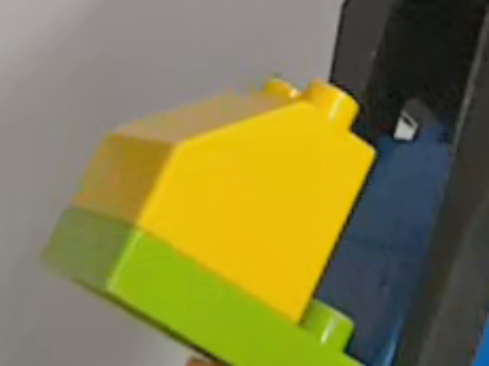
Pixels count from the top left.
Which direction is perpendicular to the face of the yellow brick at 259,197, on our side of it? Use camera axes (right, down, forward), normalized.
x=0.44, y=-0.13, z=-0.89
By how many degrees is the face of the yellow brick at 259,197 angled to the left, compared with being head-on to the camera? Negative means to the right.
-27
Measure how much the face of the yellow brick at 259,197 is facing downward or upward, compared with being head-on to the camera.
Up by 8 degrees
